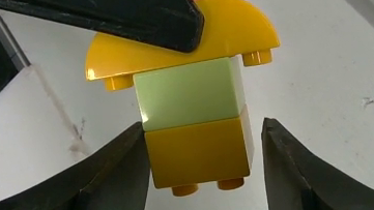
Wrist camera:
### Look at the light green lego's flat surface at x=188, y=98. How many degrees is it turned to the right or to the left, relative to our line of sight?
left by 13°

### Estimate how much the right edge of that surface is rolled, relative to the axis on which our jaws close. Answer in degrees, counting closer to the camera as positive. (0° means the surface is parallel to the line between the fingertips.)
8

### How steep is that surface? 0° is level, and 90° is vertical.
19°

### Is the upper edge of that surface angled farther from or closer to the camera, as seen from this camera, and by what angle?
closer by 10°

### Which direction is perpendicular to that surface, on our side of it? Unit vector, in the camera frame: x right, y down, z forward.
(-0.22, 0.19, -0.96)

